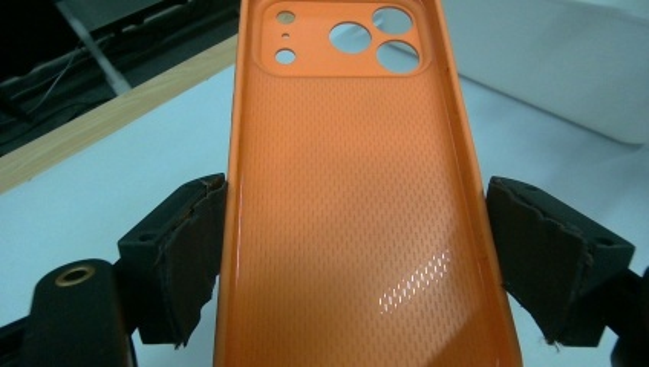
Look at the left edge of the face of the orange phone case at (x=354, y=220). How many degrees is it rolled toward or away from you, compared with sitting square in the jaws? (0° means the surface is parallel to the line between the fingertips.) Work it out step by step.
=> Normal (right, down, forward): x=0.03, y=-0.35, z=-0.94
Line between the fingertips: x=1.00, y=0.01, z=0.00
Result: 2 degrees toward me
